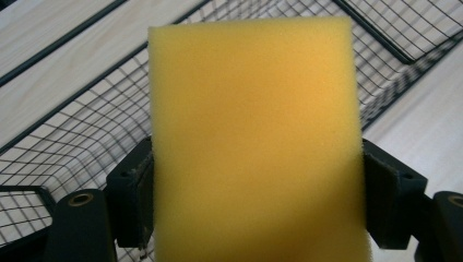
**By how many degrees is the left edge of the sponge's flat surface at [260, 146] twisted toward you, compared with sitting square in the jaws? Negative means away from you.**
0

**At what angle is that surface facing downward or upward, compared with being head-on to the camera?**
Down by 4 degrees.

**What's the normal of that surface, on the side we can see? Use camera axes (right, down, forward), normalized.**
x=0.00, y=0.01, z=-1.00

